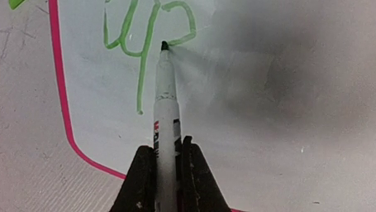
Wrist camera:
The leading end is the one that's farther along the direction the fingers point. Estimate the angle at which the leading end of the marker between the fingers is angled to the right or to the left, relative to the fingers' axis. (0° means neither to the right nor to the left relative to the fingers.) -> left by 1 deg
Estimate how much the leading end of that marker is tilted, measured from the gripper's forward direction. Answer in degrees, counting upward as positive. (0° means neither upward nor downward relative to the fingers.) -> 2
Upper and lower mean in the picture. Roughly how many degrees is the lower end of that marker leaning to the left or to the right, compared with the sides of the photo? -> right by 2 deg
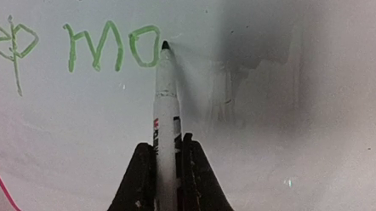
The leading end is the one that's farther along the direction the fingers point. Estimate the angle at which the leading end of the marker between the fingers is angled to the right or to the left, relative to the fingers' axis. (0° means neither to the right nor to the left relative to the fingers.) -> left by 1 deg
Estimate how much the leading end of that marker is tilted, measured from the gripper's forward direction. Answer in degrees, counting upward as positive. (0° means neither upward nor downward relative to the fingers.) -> -4
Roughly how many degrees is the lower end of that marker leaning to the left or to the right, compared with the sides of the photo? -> right by 2 deg
